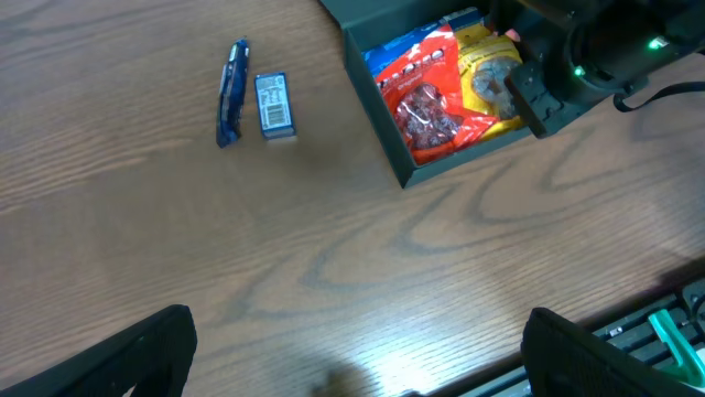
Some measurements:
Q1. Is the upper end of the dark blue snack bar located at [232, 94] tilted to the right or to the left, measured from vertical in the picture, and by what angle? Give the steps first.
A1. Ends: upper [240, 37]; lower [225, 147]
Result: 8° right

